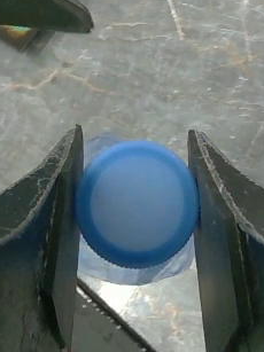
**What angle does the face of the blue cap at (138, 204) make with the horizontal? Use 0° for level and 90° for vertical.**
18 degrees

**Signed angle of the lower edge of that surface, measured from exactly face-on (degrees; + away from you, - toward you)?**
-5

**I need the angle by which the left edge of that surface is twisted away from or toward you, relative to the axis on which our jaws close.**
toward by 1 degree

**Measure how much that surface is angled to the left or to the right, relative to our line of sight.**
0 degrees

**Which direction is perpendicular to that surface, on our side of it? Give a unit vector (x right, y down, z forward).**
[-0.01, -0.15, -0.99]

